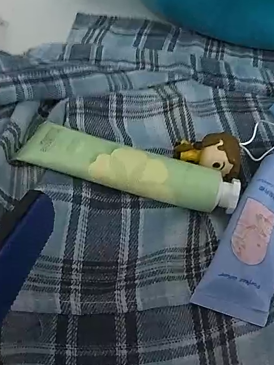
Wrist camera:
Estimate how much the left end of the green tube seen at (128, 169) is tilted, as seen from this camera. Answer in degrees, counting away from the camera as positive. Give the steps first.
Ends: left (22, 133); right (238, 199)
Axis, right to left (right, down, forward): [-0.94, -0.28, 0.18]
Result: 14
